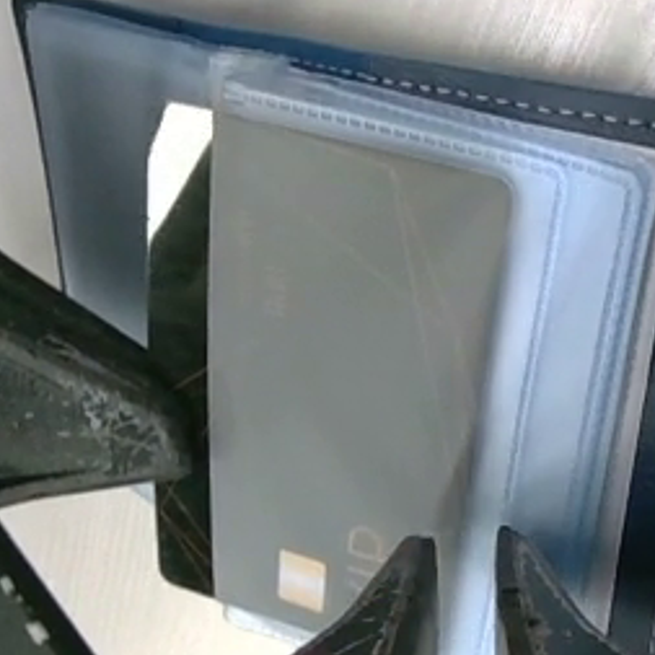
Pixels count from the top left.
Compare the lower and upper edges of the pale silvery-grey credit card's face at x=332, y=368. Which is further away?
lower
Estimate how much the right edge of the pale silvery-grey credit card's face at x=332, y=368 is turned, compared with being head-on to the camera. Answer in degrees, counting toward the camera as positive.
37
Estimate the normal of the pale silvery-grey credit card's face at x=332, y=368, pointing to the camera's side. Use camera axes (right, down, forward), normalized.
x=-0.58, y=0.23, z=-0.78
